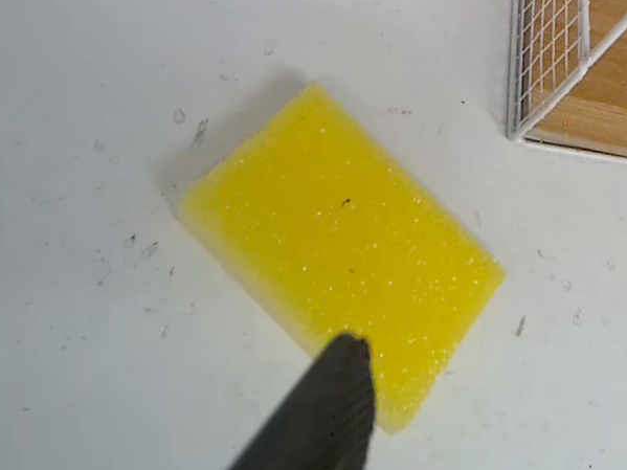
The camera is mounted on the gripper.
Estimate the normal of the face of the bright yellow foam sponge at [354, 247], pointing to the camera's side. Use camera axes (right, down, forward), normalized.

(0.18, -0.27, -0.95)

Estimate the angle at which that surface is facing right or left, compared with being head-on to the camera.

Right by 13 degrees.

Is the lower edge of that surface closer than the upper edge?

Yes.

